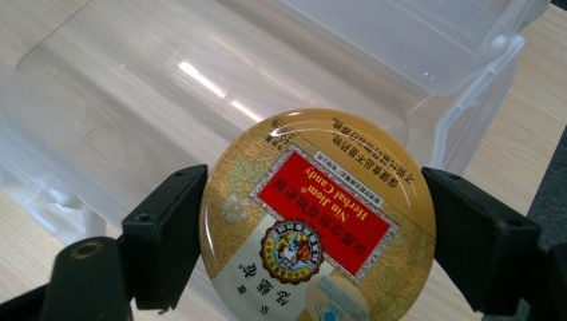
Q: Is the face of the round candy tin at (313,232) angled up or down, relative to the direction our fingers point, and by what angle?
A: Up by 27 degrees
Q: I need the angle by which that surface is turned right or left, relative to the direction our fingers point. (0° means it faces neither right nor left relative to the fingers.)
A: Left by 1 degree
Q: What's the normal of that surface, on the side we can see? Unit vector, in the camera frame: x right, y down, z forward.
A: [-0.01, -0.17, -0.99]
